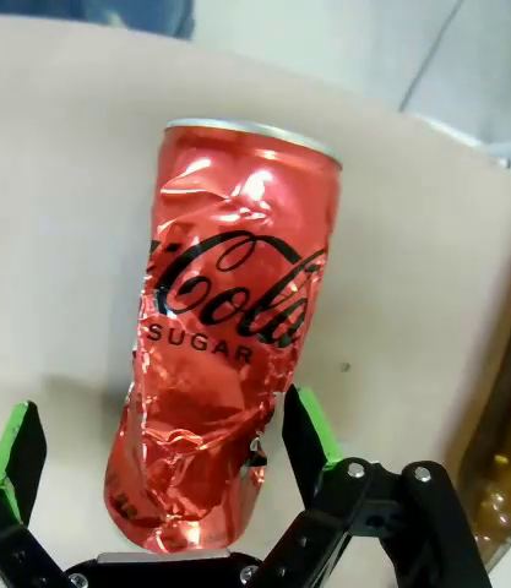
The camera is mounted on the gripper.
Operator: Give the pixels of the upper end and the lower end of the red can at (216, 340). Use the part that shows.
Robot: (250, 122) and (170, 555)
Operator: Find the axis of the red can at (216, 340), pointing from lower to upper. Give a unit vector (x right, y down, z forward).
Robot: [0.18, -0.97, -0.17]
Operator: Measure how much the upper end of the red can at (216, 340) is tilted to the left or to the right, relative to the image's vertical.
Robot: 11 degrees right
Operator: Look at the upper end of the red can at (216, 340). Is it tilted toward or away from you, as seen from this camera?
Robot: toward
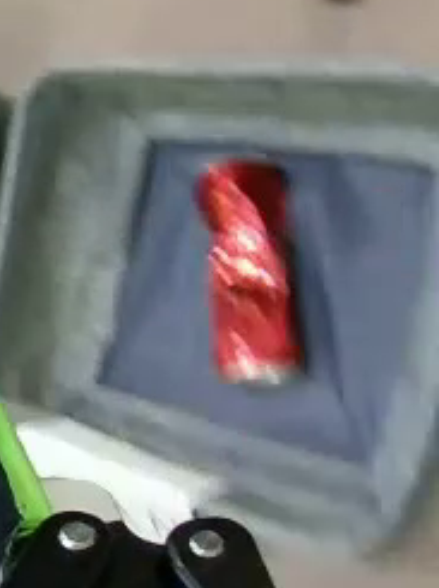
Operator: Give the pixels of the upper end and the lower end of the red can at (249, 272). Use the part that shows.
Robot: (237, 159) and (255, 385)
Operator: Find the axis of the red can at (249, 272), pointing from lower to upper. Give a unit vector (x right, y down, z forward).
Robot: [-0.08, -0.98, 0.21]
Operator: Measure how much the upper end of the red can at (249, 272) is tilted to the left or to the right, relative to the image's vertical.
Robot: 5 degrees left
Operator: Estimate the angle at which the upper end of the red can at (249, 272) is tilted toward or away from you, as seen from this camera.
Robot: 13 degrees away
